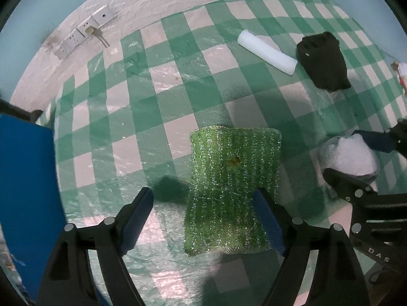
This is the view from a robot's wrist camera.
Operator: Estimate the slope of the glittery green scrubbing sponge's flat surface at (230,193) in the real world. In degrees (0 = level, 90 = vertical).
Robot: 4°
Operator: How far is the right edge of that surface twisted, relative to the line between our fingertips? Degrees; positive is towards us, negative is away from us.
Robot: 3
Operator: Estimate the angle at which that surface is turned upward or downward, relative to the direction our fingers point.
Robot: 27° upward
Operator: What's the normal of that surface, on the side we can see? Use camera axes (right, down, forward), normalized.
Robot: (-0.03, -0.16, -0.99)
